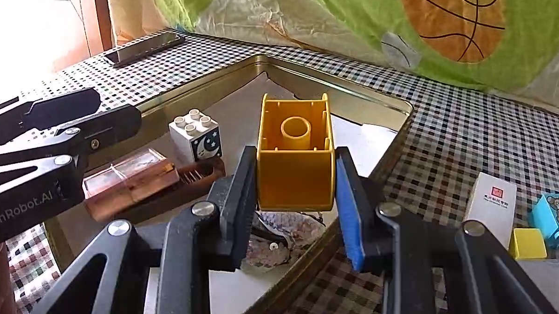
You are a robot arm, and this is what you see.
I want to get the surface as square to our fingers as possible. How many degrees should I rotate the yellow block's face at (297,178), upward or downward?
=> turn it downward by 4°
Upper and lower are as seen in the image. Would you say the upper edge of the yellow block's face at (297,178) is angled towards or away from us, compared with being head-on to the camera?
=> towards us
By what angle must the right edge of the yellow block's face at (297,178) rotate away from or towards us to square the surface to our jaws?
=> turn it towards us by 2°
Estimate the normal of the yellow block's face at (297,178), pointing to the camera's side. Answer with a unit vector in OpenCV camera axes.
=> [-0.02, 0.43, -0.90]
